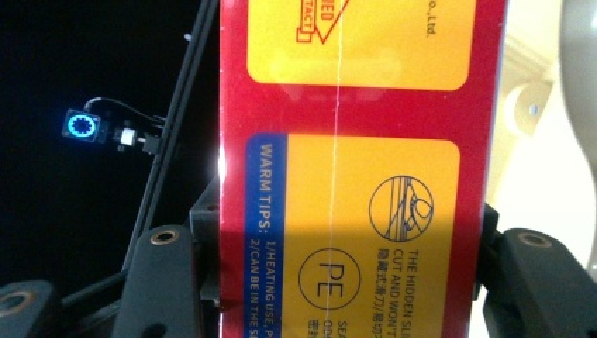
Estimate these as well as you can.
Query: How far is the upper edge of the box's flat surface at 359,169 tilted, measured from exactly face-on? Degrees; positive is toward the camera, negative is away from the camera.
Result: 10
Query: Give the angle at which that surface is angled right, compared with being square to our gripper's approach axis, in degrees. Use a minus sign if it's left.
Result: -2
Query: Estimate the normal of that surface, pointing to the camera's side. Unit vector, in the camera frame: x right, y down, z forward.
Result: [-0.03, 0.16, -0.99]
